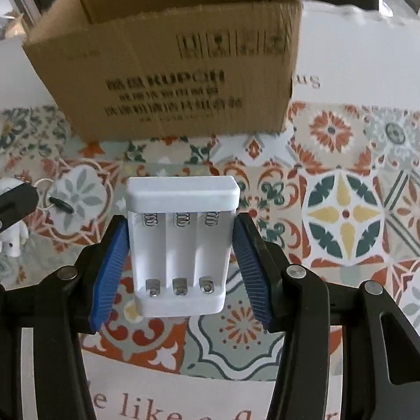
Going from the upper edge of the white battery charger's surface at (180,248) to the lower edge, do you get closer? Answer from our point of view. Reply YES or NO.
NO

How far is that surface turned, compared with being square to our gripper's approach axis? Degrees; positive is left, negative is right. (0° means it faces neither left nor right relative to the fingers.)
-2

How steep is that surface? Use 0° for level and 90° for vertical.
43°.

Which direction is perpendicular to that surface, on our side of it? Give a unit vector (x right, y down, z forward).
x=0.15, y=0.33, z=-0.93

